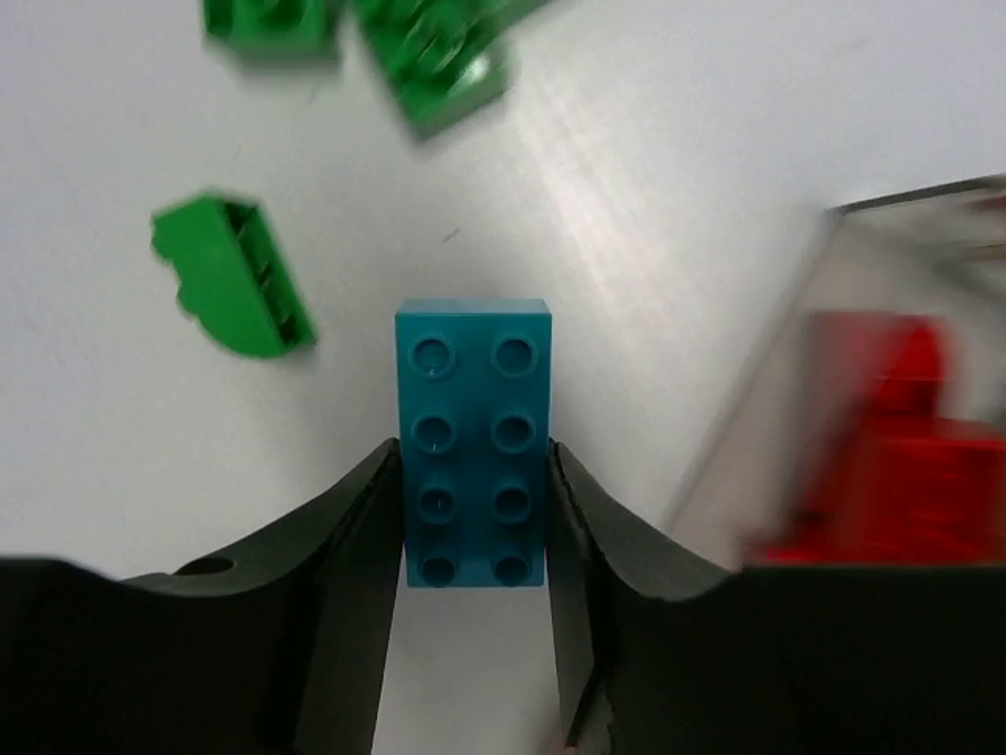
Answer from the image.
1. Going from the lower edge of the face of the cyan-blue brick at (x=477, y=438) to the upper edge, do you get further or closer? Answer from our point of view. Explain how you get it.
Normal (right, down, forward): x=0.02, y=0.25, z=-0.97
Result: closer
